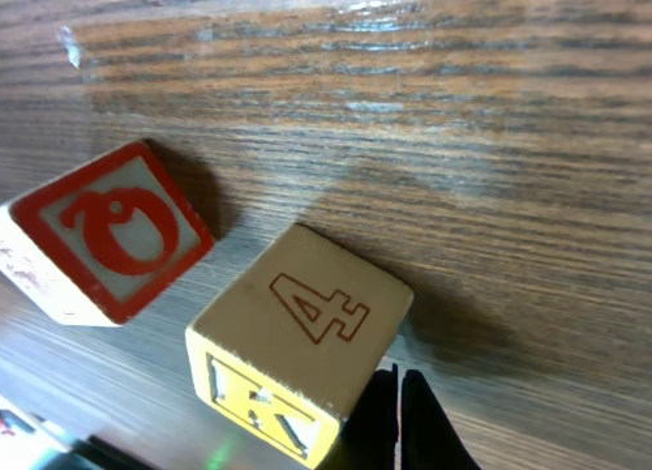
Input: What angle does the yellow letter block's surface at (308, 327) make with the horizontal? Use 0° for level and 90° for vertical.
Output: 84°
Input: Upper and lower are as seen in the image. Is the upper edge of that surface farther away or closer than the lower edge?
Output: farther away
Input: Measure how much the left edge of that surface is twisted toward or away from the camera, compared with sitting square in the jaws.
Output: toward by 13°
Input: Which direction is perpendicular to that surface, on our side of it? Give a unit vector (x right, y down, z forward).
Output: x=0.09, y=-0.61, z=-0.79
